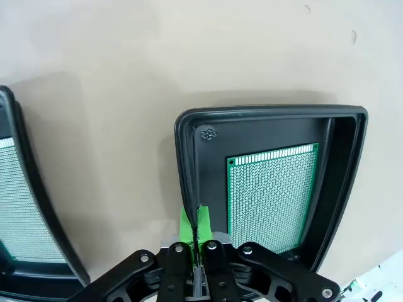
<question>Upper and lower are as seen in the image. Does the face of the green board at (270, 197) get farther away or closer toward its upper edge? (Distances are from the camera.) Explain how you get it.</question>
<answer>Normal (right, down, forward): x=0.20, y=0.36, z=-0.91
Result: closer</answer>
